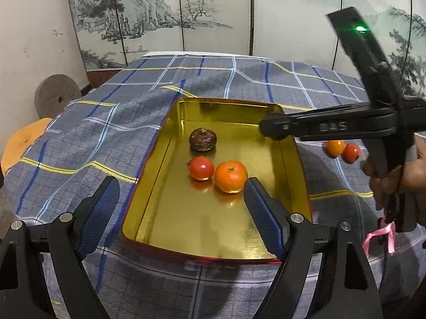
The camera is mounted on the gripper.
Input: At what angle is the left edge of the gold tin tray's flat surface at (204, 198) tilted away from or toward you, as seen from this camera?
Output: Toward me by 2°.
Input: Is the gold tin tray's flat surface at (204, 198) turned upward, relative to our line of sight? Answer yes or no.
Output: Yes.
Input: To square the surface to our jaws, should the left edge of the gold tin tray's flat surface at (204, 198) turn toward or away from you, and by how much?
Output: Turn it toward me by 5°.
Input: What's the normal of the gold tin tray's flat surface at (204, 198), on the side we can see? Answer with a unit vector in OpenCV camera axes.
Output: (0.05, -0.66, -0.75)
